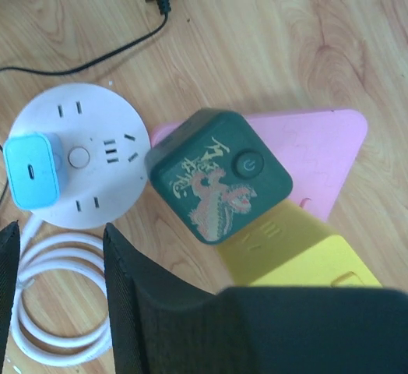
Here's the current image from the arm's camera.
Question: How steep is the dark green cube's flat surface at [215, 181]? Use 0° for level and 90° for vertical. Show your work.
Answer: Normal (right, down, forward): [0.21, 0.24, -0.95]
Up: [0.37, 0.11, -0.92]
Result: 12 degrees

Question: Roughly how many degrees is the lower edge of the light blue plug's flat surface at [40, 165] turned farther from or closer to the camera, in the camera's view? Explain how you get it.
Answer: Normal (right, down, forward): [0.35, 0.13, -0.93]
Result: Farther from the camera by 4 degrees

